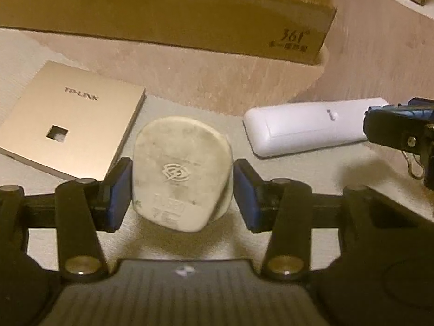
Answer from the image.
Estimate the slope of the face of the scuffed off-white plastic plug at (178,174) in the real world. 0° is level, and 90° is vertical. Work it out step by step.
Normal (right, down, forward): [-0.09, 0.08, -0.99]
Up: [0.18, -0.51, -0.84]
Result: 39°
